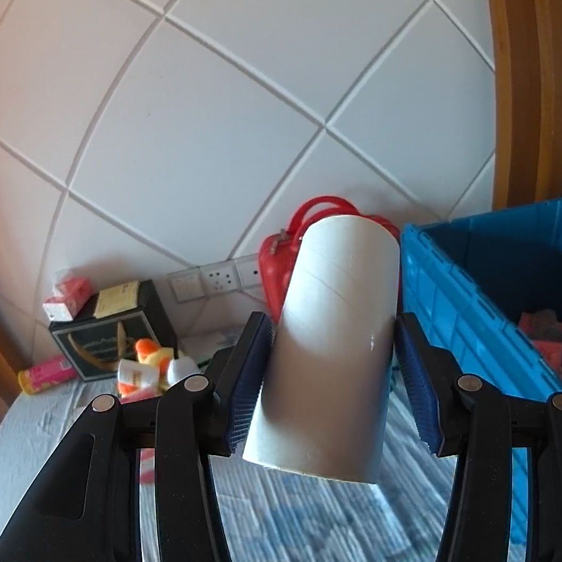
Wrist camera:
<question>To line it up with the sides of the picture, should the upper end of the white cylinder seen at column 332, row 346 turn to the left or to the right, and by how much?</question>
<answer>turn it to the left by 11 degrees</answer>
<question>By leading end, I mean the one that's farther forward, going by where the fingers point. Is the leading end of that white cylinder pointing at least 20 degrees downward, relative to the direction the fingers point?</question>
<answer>no</answer>
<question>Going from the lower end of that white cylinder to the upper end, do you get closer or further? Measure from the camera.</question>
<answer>further</answer>
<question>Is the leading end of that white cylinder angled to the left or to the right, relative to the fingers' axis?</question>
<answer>to the right</answer>
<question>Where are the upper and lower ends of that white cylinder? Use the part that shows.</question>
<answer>column 356, row 216 and column 307, row 475</answer>
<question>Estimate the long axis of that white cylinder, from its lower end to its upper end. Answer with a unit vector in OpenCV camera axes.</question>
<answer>[0.26, -0.82, 0.51]</answer>
